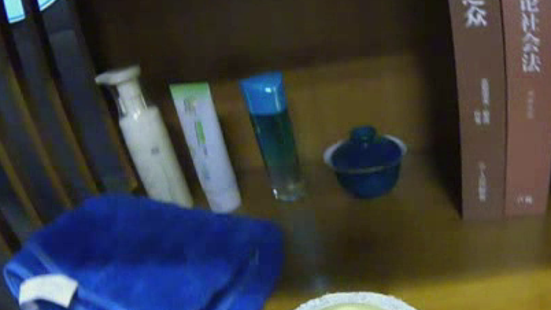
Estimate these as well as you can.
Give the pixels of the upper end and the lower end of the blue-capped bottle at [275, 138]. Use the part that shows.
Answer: [259, 75] and [292, 202]
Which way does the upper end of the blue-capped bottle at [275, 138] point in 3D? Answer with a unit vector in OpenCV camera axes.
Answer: (-0.20, -0.86, -0.47)
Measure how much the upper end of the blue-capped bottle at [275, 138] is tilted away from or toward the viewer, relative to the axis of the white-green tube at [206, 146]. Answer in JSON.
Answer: {"direction": "toward", "degrees": 8}
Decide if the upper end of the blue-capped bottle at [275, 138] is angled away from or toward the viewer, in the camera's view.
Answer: Toward.
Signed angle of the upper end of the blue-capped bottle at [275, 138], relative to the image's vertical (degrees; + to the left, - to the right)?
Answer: 14
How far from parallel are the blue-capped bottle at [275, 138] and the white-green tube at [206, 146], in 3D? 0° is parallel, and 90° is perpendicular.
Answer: 8 degrees.
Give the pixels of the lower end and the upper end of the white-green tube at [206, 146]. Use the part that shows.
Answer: [229, 212] and [186, 80]
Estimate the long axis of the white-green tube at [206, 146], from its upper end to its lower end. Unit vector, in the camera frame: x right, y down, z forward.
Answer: (0.21, 0.92, 0.34)
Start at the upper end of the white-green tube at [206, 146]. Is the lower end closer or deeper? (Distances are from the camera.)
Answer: Deeper.
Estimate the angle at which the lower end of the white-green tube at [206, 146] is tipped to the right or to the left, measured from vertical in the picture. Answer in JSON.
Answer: {"direction": "right", "degrees": 18}
